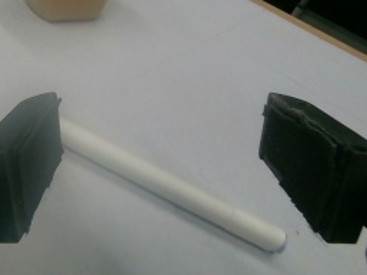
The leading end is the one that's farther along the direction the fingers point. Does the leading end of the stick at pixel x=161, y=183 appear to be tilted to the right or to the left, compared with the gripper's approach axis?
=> left
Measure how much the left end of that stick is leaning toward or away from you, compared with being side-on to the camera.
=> 3 degrees toward
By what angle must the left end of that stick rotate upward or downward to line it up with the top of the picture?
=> turn it 27 degrees down
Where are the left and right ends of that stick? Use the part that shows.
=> x=54, y=127 and x=284, y=246
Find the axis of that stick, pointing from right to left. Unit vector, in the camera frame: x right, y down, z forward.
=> [-0.90, -0.44, -0.04]
